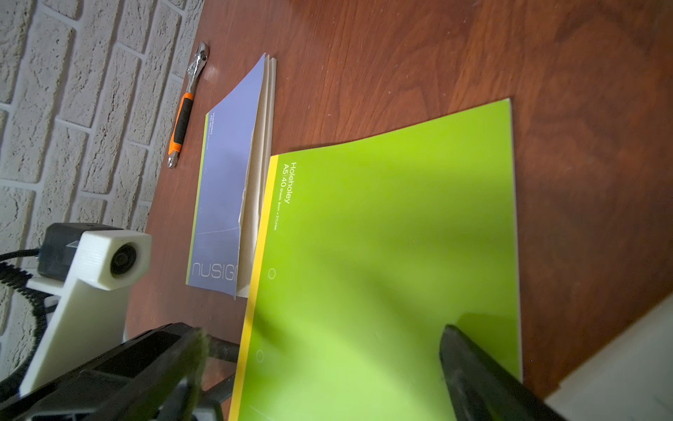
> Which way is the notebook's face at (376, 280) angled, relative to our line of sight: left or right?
Left
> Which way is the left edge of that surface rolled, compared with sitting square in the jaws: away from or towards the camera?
Away
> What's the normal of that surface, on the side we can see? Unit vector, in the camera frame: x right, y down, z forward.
x=-0.60, y=-0.18, z=-0.78
